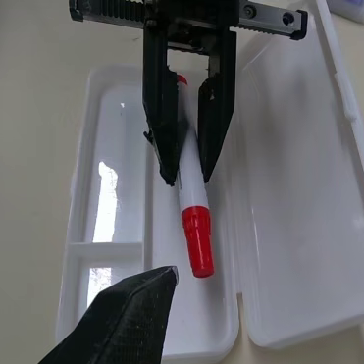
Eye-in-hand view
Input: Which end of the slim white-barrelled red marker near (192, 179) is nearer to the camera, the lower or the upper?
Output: Lower
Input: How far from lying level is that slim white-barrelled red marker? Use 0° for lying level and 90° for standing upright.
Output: 2 deg
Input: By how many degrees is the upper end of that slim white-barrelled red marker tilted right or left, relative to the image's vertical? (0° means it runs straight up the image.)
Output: 6 deg left
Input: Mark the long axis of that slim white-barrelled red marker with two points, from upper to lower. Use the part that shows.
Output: (182, 74) and (203, 277)
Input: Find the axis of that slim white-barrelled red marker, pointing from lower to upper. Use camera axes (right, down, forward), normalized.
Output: x=-0.06, y=-0.81, z=0.59
